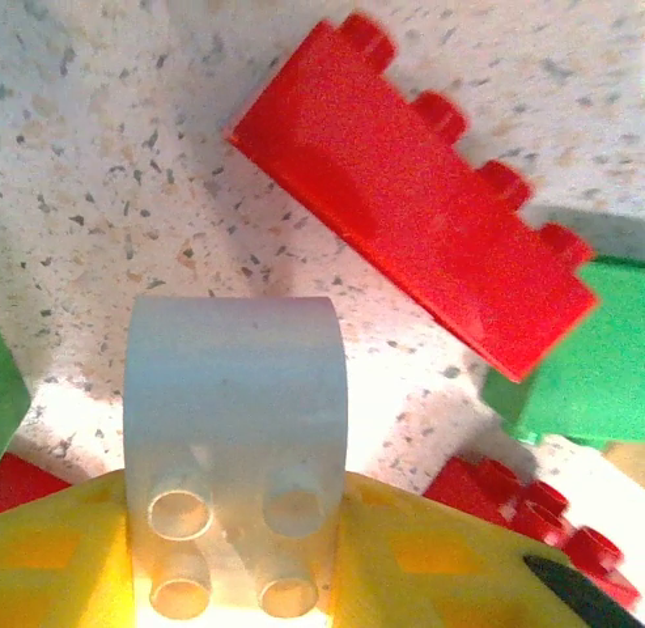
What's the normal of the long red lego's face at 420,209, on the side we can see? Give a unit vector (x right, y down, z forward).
[0.24, 0.33, -0.91]
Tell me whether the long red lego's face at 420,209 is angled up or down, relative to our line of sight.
down
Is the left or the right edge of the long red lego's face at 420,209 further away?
right
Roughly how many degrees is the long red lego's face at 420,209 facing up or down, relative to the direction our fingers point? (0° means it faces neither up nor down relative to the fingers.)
8° up
